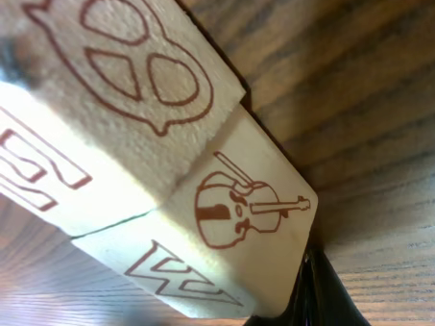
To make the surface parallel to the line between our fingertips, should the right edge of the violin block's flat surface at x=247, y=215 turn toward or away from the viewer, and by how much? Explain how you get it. Normal (right, down, forward): [0.58, -0.26, -0.77]
Line between the fingertips: [0.96, 0.01, -0.27]
Result: Turn it 50° toward the viewer.
